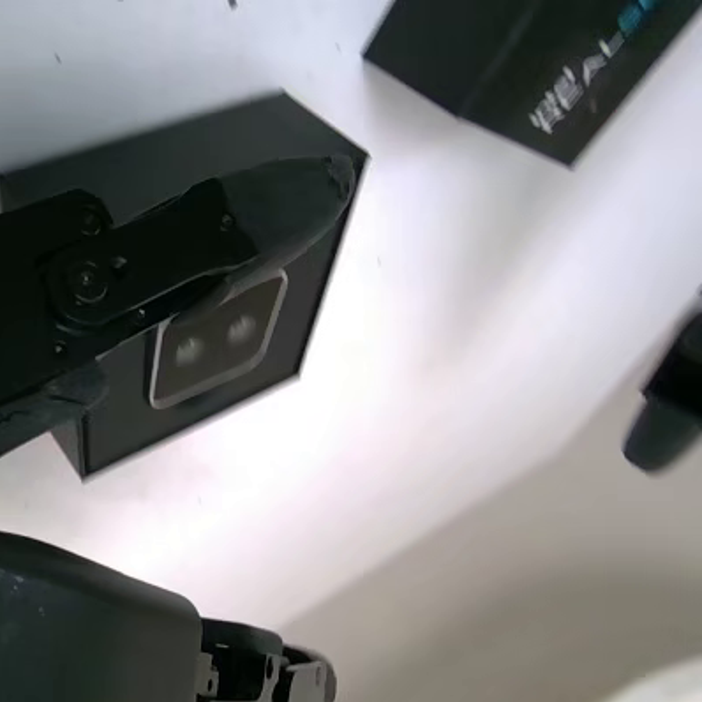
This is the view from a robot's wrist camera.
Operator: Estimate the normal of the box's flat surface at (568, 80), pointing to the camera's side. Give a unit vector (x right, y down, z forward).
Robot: (0.61, 0.63, -0.47)
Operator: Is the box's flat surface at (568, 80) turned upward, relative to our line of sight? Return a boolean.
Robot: false
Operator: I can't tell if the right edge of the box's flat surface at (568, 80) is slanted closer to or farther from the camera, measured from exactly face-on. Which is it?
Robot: farther
